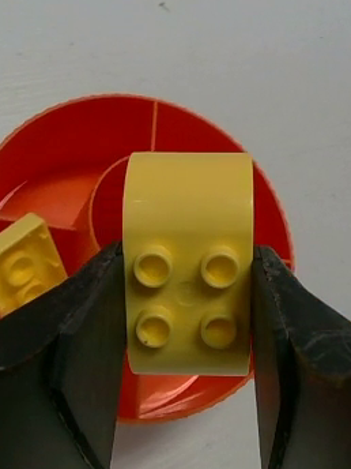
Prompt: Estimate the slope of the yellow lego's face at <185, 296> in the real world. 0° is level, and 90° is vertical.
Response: 45 degrees

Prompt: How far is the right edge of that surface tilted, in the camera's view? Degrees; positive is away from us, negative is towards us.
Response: -4

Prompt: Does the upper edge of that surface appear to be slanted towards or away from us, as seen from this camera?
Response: towards us

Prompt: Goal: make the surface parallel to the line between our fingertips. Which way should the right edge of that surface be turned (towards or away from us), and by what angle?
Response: 0 degrees

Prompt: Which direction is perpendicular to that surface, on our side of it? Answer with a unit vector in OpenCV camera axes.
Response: [-0.08, 0.30, -0.95]

